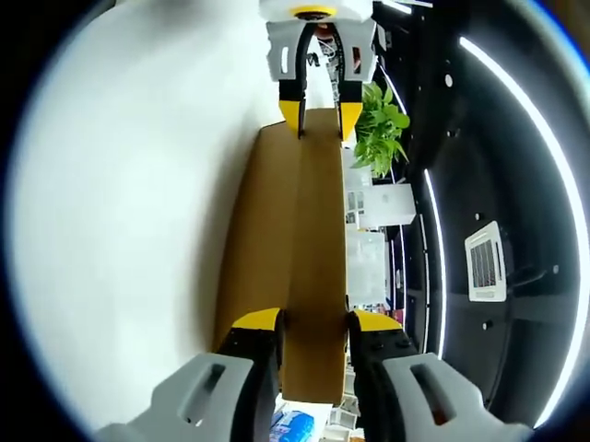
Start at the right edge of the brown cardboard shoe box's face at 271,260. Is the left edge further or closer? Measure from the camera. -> Further.
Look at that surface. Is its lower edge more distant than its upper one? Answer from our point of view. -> No.
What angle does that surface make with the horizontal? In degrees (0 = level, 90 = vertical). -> 87 deg.
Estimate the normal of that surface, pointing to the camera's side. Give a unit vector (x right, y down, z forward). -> (-0.39, -0.46, -0.80)
